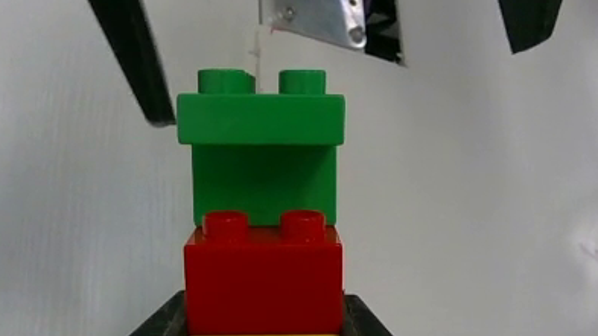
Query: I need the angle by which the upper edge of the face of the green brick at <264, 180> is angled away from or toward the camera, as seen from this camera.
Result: 19° toward
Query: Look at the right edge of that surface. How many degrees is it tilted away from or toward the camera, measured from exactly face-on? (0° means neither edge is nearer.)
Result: 2° away
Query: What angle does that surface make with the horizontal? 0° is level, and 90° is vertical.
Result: 45°
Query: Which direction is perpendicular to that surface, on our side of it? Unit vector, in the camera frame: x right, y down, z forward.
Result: x=0.09, y=0.30, z=-0.95
